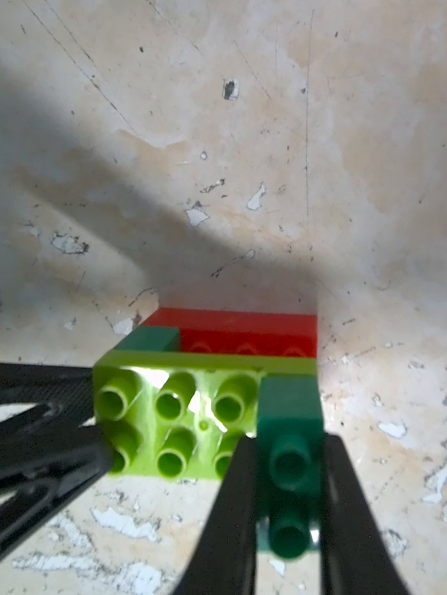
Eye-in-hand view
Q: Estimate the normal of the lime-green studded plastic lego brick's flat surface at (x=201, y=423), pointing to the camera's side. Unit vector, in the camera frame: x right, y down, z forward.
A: (-0.18, 0.25, -0.95)
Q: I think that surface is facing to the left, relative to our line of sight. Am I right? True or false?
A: True.
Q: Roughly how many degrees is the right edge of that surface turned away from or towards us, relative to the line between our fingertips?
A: 3 degrees towards us.
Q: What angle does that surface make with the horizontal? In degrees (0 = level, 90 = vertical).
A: 2 degrees.
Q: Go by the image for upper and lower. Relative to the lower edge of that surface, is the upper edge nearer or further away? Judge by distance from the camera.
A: Nearer.
